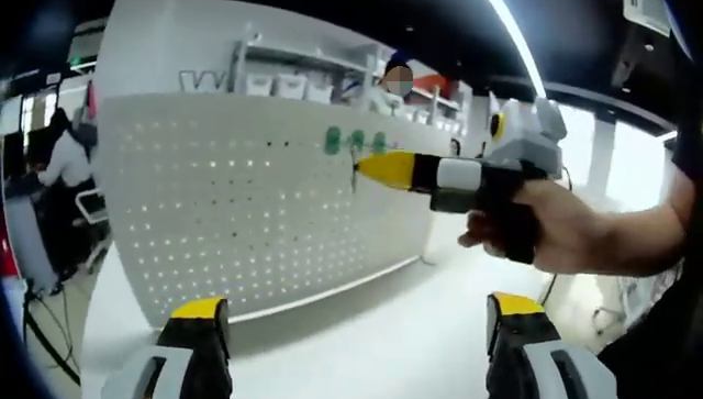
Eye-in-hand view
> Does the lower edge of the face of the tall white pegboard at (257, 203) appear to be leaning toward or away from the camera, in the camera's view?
Away from the camera.
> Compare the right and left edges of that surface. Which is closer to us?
The left edge.
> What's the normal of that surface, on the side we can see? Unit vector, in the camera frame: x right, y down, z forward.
x=0.60, y=0.33, z=-0.73
